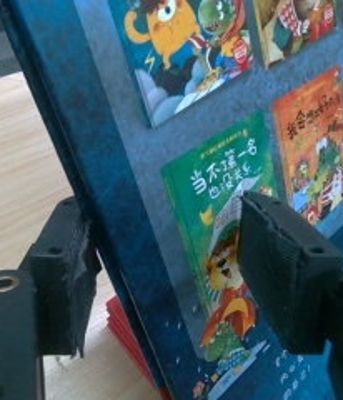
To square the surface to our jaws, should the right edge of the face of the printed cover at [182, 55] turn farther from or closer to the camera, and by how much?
turn it closer to the camera by 30 deg

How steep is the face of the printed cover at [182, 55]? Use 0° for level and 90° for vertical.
50 deg

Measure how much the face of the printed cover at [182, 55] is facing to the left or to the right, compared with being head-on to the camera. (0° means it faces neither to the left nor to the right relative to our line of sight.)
to the right by 39 deg

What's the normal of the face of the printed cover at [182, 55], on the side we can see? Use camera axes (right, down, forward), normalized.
x=0.60, y=0.14, z=-0.79

